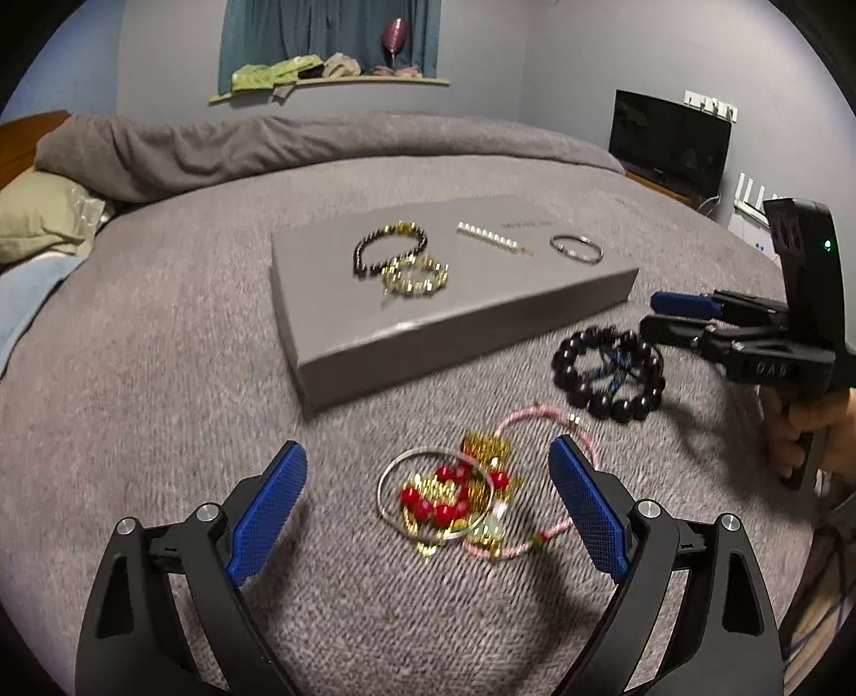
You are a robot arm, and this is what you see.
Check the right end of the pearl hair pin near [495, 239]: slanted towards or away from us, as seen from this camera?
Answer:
towards us
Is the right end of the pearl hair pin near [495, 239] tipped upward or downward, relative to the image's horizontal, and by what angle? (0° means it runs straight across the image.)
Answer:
downward by 21°
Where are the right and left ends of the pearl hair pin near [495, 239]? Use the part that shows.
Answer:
[532, 254] and [457, 225]
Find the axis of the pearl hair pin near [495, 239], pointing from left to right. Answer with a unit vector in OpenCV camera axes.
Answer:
x=0.80, y=0.46, z=-0.39
